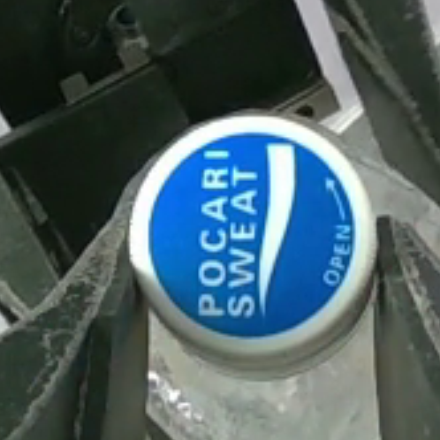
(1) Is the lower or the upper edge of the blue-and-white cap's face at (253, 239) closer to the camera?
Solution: lower
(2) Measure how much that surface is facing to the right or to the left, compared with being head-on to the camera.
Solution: 3 degrees left
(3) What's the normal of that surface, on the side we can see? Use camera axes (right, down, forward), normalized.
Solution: (-0.09, -0.21, -0.97)
